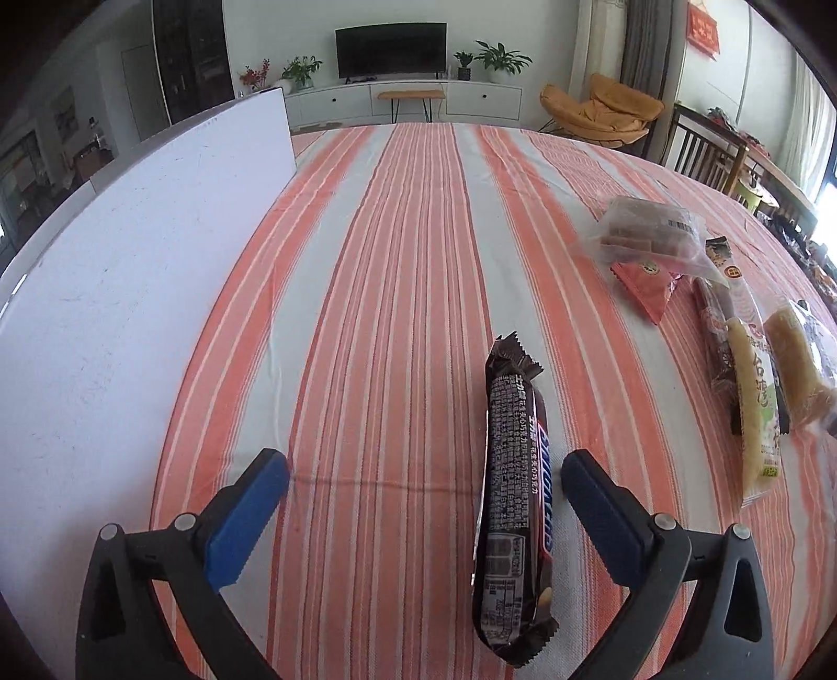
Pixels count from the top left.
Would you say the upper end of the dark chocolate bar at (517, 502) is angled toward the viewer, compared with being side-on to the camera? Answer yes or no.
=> no
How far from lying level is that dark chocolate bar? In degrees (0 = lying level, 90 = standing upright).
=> 0 degrees
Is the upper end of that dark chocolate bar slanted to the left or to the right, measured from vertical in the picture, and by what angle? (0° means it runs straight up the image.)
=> 2 degrees right
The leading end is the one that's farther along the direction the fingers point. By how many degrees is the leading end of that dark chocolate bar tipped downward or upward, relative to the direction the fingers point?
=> 39 degrees up
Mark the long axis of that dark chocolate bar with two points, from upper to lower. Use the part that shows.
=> (512, 333) and (502, 667)
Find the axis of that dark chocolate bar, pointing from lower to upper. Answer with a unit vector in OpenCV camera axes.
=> x=0.12, y=-0.77, z=0.62
